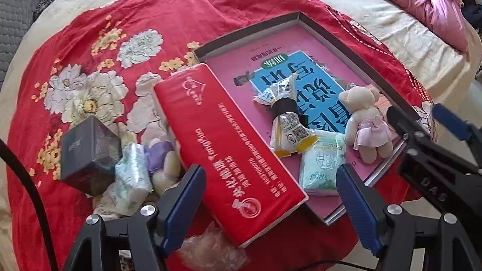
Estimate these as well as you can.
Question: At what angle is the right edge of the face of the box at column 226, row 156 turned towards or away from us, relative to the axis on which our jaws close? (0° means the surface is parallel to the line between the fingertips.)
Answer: away from us by 8 degrees

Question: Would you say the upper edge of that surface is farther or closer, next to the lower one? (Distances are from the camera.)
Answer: farther

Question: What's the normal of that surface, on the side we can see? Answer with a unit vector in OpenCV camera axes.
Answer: x=0.03, y=-0.44, z=-0.90

